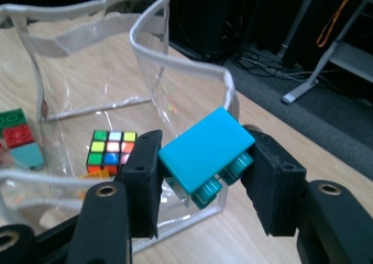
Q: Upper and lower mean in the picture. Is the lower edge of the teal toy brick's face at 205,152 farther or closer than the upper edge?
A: closer
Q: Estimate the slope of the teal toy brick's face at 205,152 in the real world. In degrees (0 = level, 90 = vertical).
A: 21 deg
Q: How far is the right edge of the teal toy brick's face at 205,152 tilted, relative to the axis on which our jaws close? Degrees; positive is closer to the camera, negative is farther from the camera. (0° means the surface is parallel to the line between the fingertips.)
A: 2
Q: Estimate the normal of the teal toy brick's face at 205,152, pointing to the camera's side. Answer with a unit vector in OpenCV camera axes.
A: (0.00, -0.42, -0.91)
